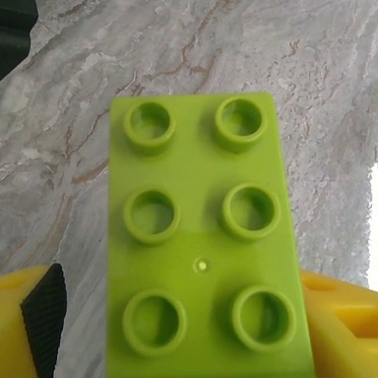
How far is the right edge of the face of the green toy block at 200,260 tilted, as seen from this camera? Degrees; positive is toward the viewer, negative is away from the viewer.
-5
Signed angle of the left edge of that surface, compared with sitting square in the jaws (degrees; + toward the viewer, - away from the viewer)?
0
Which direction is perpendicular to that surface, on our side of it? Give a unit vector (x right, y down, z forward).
(0.05, -0.25, -0.97)
